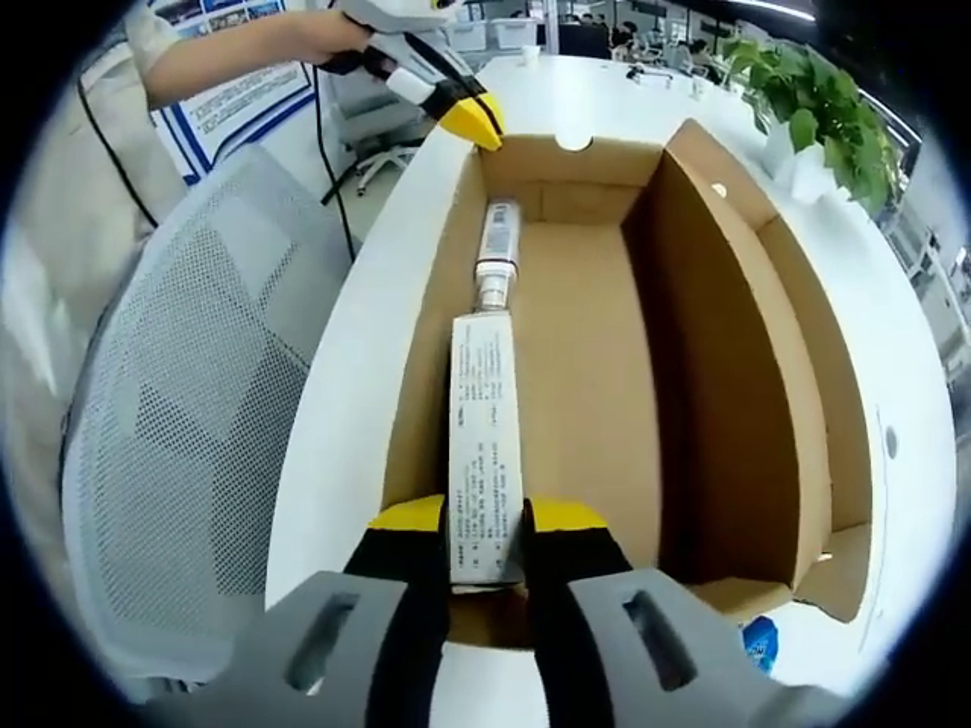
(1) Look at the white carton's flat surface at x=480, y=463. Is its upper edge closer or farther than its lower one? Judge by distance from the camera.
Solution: farther
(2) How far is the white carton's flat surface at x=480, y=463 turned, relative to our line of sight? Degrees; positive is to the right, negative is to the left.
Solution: -3
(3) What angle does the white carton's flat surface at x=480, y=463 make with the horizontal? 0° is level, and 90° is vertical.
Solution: 6°
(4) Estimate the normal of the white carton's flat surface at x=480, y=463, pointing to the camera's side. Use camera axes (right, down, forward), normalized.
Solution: [-0.03, -0.52, -0.85]
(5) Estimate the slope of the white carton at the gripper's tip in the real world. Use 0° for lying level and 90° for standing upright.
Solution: 4°
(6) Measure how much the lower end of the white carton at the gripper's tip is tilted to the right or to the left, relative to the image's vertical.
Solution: left by 1°
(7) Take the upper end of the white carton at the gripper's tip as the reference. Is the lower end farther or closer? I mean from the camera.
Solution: closer
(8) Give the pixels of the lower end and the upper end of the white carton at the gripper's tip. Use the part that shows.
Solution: x=481, y=586 and x=486, y=311
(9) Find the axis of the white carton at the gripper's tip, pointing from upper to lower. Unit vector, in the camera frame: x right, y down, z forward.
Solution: [-0.02, 0.85, -0.52]
